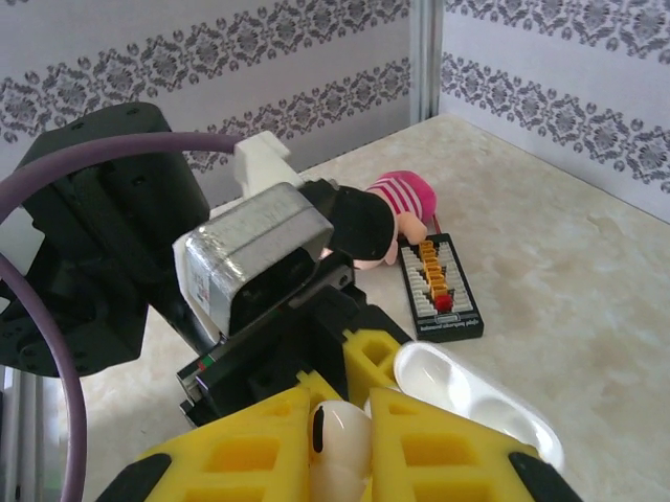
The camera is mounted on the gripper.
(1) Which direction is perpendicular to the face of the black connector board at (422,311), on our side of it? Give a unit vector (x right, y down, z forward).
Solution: (-0.12, -0.73, -0.68)
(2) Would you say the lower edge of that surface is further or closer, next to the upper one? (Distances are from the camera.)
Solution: Closer.
